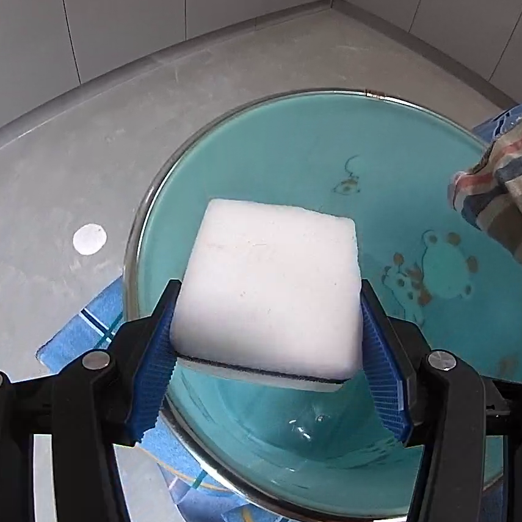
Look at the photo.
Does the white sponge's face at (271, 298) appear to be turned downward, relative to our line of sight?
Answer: No.
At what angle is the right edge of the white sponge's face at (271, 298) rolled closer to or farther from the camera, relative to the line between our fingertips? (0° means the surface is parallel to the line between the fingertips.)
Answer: Farther from the camera by 3°.
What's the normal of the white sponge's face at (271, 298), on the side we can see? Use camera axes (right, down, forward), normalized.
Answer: (0.06, -0.56, -0.83)
